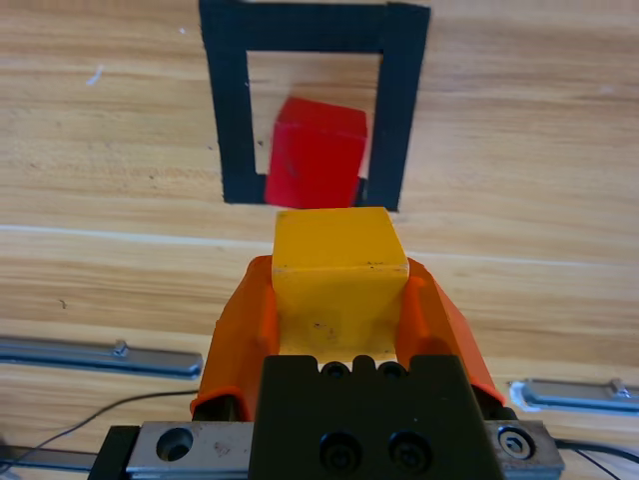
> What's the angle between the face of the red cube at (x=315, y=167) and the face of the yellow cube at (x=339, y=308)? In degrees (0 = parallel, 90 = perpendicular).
8 degrees
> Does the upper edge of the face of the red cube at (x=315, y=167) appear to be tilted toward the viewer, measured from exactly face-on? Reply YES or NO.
YES
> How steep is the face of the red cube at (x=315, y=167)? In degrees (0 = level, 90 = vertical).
3 degrees
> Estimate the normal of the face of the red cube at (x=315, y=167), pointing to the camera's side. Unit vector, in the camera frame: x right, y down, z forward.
x=-0.11, y=0.60, z=-0.79
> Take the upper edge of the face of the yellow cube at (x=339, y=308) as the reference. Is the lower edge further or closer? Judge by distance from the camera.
Further
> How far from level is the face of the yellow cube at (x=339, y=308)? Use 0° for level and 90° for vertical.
5 degrees
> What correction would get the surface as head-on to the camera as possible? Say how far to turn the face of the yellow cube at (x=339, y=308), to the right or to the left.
Turn it to the left by 4 degrees
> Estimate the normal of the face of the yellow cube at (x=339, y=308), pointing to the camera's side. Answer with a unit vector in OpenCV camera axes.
x=0.01, y=0.54, z=-0.84
